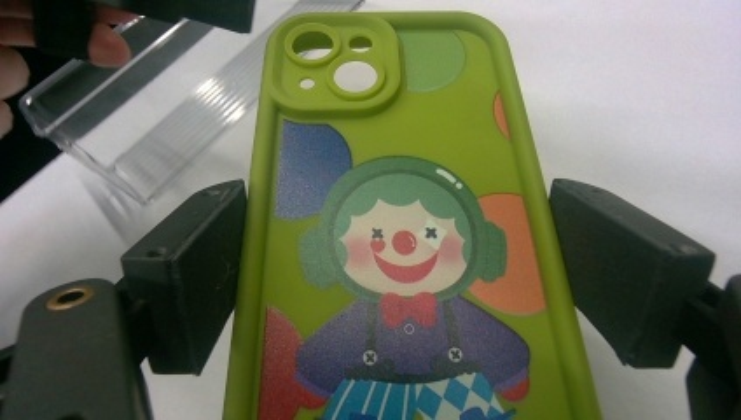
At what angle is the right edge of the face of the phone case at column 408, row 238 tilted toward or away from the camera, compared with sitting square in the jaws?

0°.

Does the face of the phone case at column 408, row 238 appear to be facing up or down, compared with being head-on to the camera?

Up.

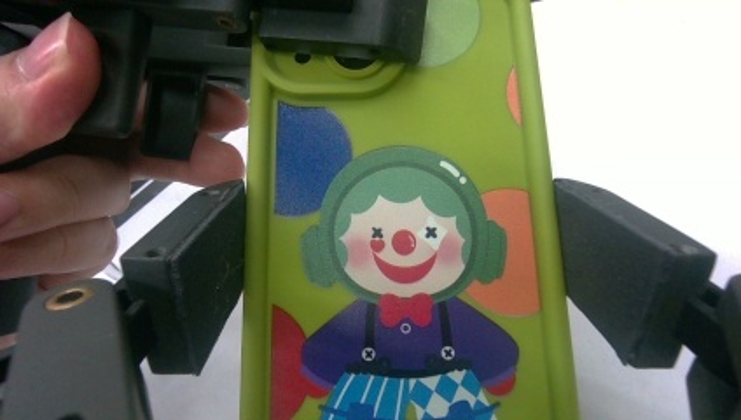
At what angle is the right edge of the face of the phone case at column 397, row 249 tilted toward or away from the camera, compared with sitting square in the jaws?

Toward the camera by 3°.

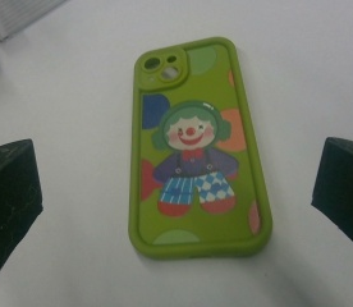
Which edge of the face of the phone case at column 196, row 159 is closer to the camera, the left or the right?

The right edge.

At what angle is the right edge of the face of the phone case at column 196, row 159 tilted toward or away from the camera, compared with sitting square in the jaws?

Toward the camera by 15°.

